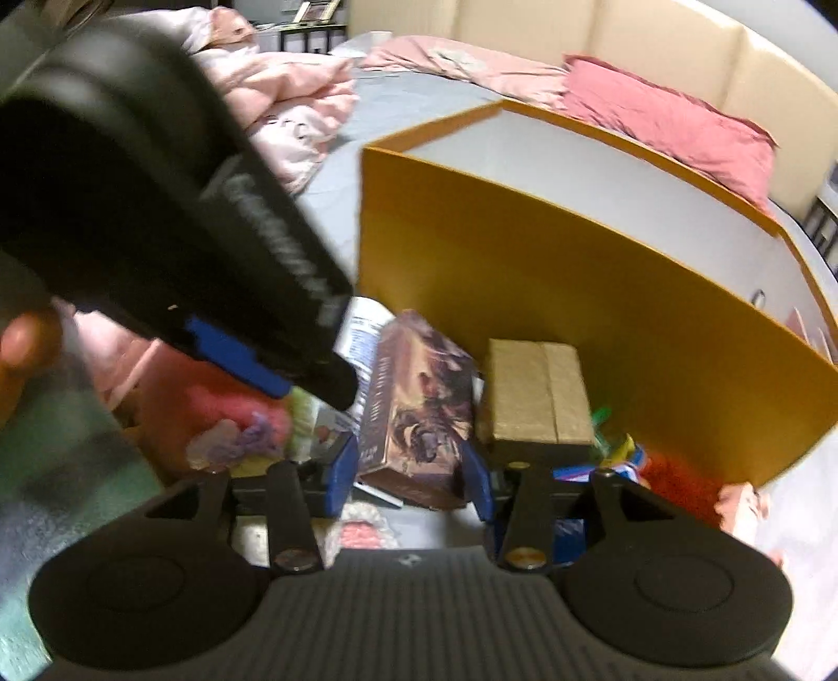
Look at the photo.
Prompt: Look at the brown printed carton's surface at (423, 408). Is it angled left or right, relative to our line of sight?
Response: right

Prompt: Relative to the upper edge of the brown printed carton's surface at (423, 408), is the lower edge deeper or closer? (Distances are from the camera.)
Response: closer

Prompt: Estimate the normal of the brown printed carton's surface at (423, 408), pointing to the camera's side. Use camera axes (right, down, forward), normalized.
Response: (0.50, -0.54, -0.68)

